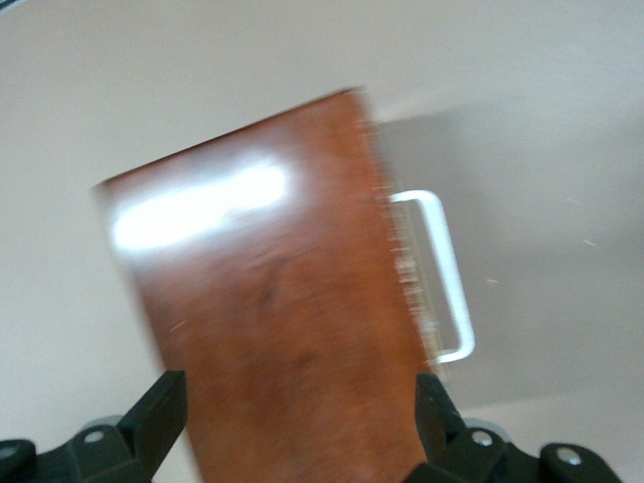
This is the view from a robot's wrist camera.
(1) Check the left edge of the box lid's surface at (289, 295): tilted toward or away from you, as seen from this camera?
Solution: away from me
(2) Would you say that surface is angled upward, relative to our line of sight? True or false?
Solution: false
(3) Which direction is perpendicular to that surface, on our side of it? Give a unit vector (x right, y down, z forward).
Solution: (-0.24, 0.15, -0.96)
